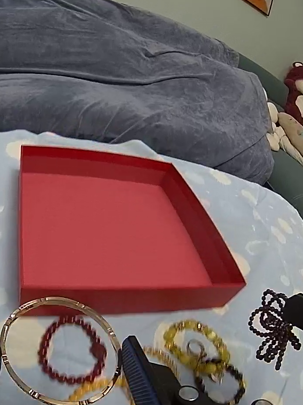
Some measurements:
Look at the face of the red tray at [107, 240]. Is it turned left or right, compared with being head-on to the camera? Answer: Right
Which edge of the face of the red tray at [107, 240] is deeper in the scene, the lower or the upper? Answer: Upper
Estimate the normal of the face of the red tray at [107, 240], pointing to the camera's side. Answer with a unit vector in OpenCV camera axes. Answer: x=0.37, y=-0.77, z=-0.53
